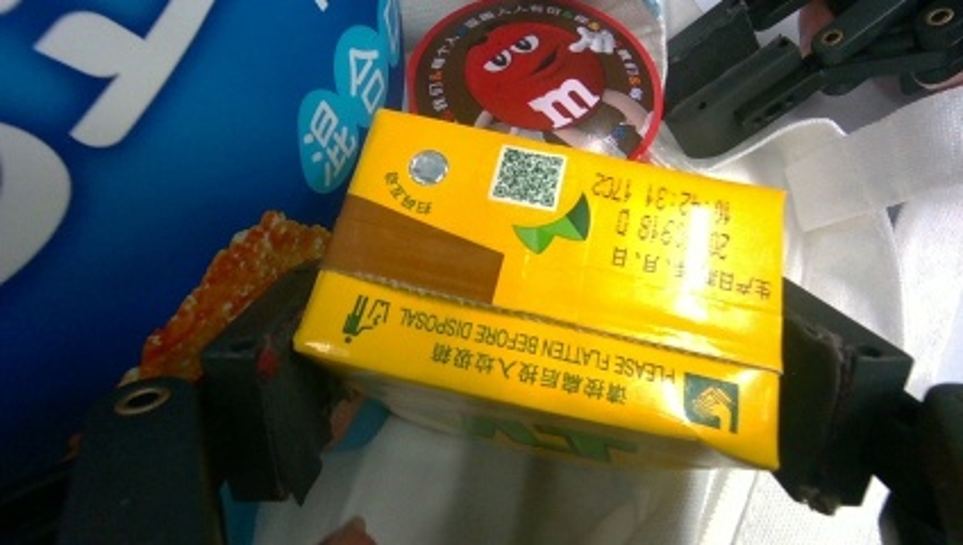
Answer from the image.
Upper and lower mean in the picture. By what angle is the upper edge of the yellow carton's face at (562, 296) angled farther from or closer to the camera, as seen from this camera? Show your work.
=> Normal (right, down, forward): (-0.04, -0.33, -0.94)
Result: 16° farther from the camera
